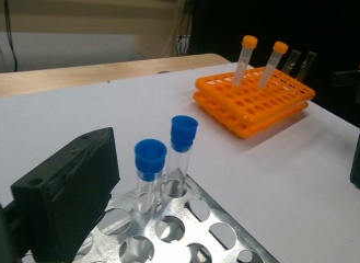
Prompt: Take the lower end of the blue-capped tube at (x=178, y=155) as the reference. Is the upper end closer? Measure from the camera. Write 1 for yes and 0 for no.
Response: 1

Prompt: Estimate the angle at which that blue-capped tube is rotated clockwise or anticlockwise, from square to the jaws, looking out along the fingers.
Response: 11° clockwise.

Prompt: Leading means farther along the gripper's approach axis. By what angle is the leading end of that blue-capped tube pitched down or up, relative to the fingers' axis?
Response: 68° down.

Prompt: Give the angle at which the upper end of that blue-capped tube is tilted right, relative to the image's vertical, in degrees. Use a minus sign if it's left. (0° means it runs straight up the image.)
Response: 8

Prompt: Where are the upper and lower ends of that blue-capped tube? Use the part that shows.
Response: (x=184, y=115) and (x=172, y=197)

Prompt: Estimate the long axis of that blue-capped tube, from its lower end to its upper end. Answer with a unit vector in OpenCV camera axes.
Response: x=0.11, y=-0.76, z=-0.64

